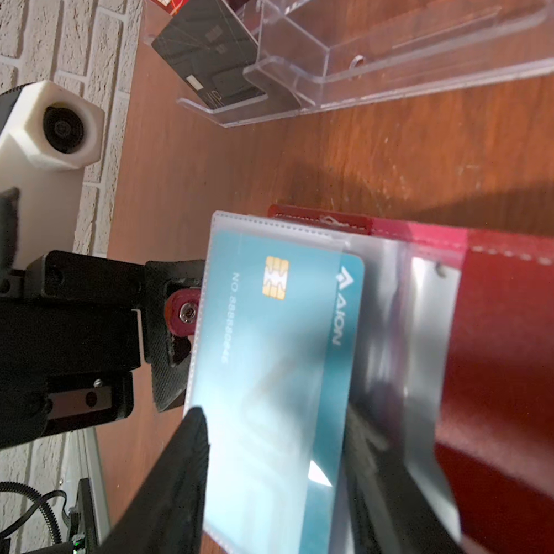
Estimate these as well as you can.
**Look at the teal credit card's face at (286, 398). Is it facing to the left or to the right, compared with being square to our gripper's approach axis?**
left

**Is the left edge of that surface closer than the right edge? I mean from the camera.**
no

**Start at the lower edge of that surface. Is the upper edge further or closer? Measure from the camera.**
closer

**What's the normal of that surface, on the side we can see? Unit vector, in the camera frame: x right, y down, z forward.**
(-0.57, 0.10, -0.81)

